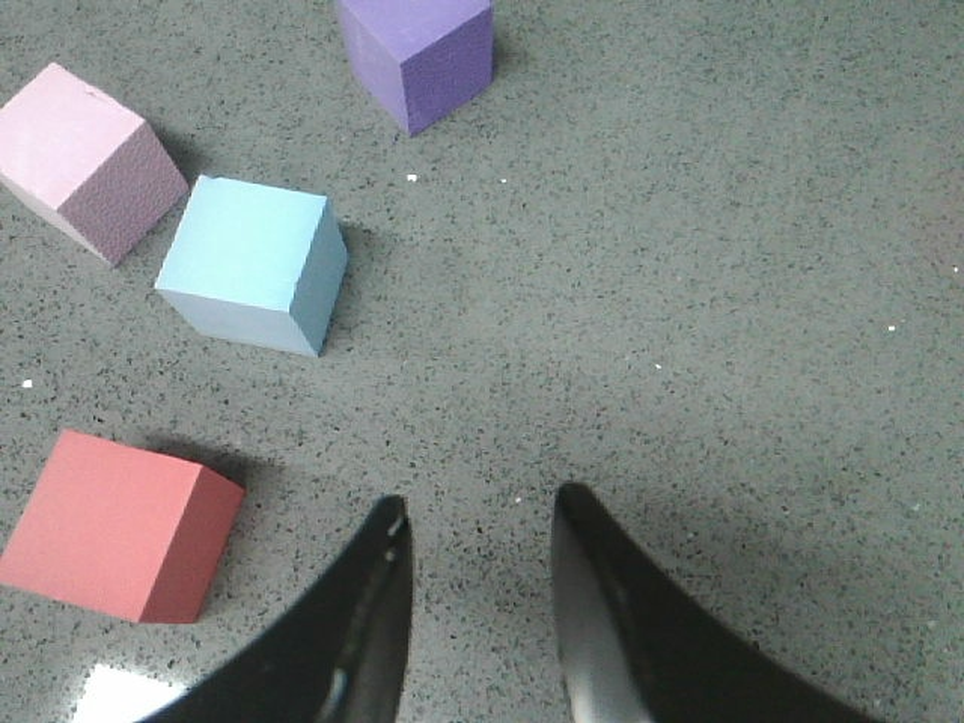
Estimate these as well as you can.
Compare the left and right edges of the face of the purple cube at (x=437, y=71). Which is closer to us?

left

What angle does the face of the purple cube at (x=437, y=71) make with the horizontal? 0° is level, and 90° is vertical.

89 degrees

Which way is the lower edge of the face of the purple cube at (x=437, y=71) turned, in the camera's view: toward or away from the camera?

away

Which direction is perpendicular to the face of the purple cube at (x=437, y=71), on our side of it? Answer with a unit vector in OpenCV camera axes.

(0.63, 0.73, -0.26)

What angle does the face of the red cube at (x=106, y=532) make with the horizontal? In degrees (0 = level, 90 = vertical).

1 degree

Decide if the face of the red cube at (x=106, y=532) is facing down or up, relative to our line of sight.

up

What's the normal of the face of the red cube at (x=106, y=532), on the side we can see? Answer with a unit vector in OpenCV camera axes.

(0.00, -0.33, -0.94)

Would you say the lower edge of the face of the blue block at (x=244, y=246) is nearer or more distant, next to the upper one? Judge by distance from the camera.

nearer

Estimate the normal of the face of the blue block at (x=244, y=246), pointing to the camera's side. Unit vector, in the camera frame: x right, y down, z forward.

(0.01, -0.32, -0.95)

